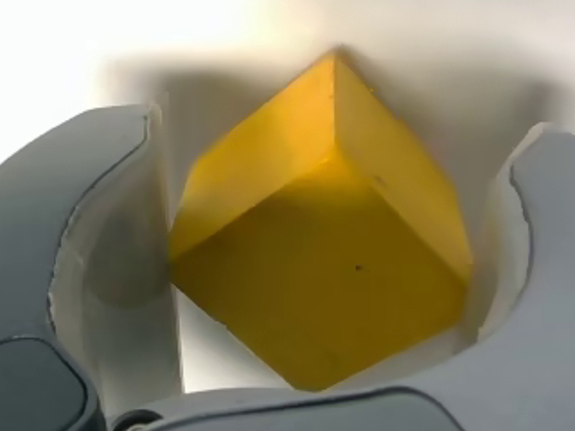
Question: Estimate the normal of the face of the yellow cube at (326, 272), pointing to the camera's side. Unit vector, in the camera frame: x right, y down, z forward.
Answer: x=-0.01, y=0.54, z=-0.84

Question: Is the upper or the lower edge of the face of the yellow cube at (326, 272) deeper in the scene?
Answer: lower

